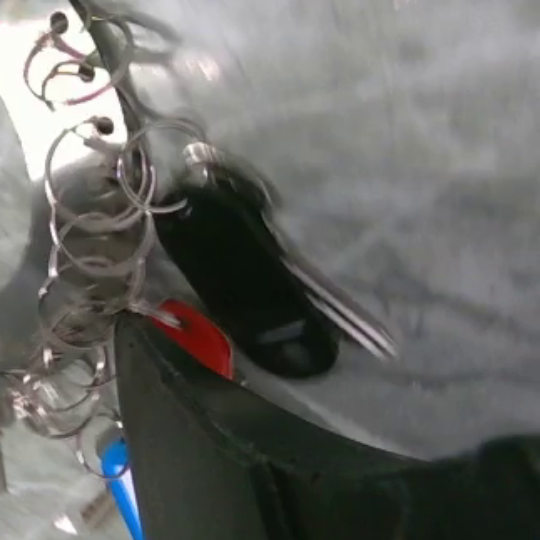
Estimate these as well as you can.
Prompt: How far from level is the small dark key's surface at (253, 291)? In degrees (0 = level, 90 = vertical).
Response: 1°

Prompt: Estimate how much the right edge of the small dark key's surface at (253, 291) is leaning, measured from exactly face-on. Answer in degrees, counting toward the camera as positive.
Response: 21

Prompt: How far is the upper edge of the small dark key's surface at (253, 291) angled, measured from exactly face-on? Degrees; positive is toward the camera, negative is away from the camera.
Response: 29

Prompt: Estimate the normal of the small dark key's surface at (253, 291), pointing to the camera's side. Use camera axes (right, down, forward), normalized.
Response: [-0.29, 0.44, -0.85]

